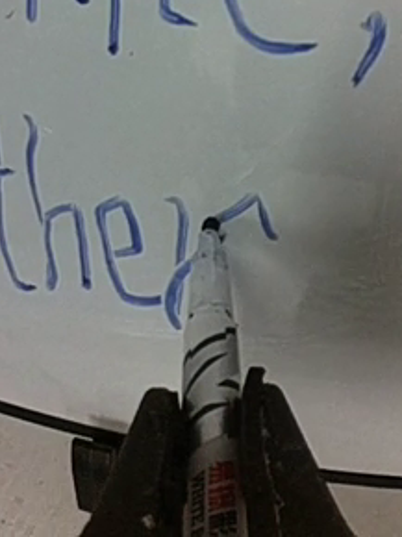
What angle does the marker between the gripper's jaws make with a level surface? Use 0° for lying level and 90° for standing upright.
35 degrees
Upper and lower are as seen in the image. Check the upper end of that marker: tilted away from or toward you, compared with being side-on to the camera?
away from me
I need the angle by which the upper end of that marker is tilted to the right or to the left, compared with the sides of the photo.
1 degree to the left
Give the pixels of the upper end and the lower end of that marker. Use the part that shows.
[208, 217] and [216, 536]
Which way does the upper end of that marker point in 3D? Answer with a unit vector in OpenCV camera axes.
x=0.00, y=-0.54, z=0.84
